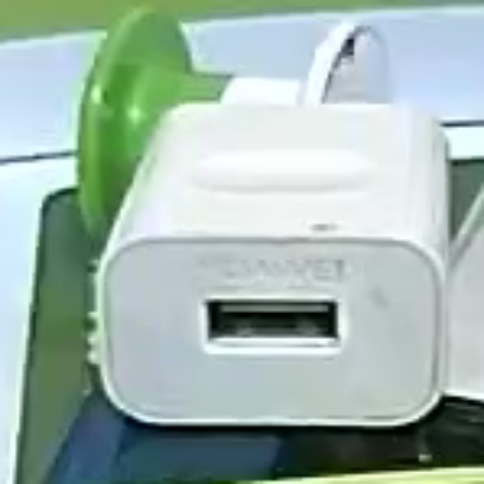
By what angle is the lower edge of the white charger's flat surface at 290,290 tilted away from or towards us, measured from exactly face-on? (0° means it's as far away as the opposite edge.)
Away from us by 16 degrees
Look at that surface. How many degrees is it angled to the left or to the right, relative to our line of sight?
To the left by 4 degrees
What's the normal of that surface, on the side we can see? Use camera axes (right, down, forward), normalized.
x=-0.09, y=0.26, z=-0.96
